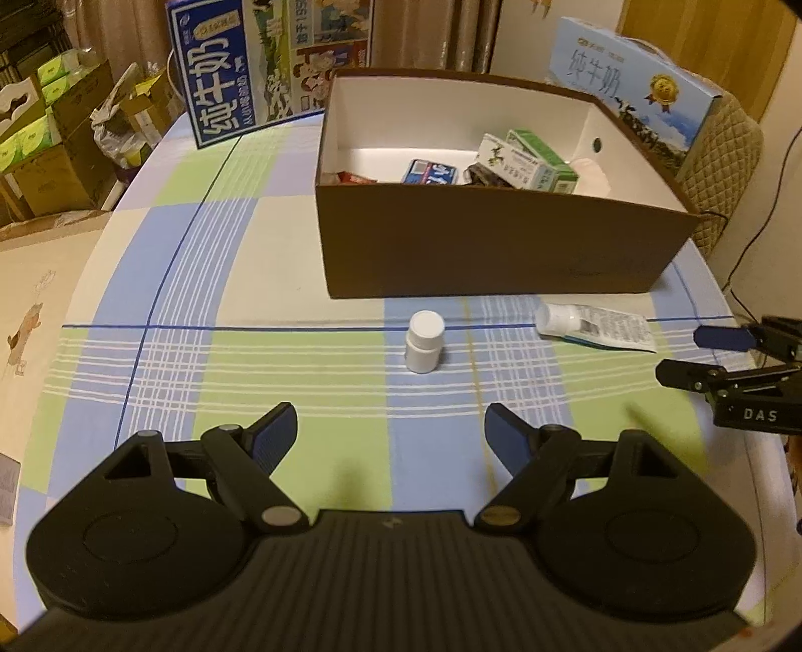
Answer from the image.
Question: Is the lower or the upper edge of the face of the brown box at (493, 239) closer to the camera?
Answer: upper

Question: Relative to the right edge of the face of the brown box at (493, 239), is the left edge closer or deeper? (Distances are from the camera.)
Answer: closer

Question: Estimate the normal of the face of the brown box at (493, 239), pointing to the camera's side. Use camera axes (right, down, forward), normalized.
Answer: (0.08, 0.85, -0.52)

